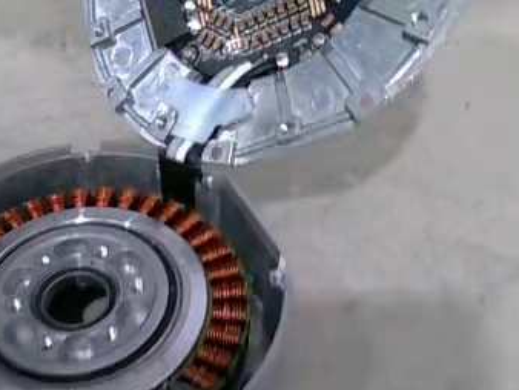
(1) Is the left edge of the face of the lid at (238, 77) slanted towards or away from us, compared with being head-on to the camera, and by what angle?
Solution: 3 degrees away from us
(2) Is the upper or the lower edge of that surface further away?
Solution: the upper edge
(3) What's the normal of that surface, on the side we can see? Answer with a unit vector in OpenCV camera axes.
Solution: [-0.01, -0.21, -0.98]
